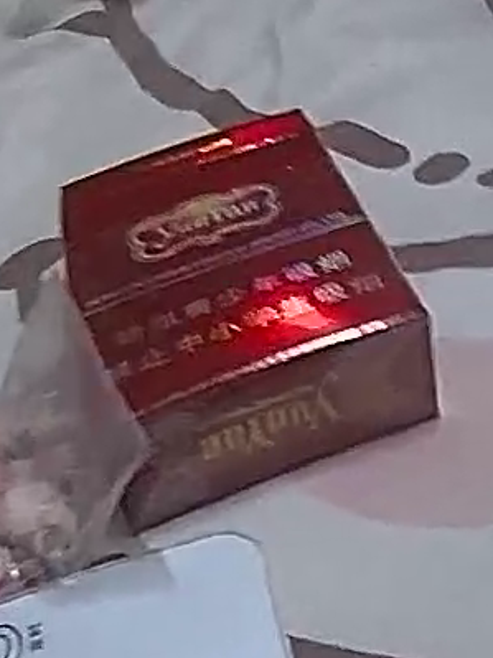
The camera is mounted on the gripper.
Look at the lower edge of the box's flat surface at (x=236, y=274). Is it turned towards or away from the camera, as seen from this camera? Towards.
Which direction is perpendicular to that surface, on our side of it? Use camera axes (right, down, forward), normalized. [-0.22, -0.79, -0.57]
